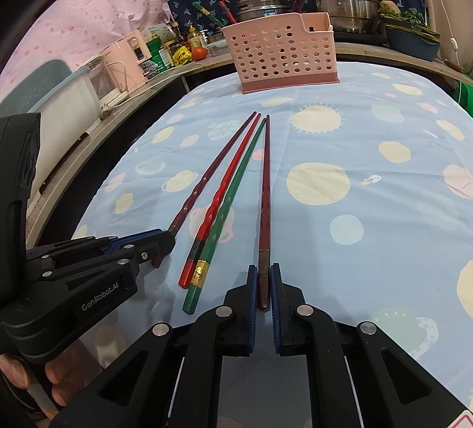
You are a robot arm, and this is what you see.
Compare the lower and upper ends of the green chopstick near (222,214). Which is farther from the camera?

upper

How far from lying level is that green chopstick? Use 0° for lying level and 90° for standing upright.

1 degree

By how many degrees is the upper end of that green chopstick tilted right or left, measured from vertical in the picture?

22 degrees right

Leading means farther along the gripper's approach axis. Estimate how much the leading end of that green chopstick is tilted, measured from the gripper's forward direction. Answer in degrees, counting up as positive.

43

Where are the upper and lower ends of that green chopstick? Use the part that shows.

(264,118) and (187,313)

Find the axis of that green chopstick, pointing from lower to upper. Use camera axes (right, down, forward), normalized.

x=0.29, y=-0.81, z=0.52

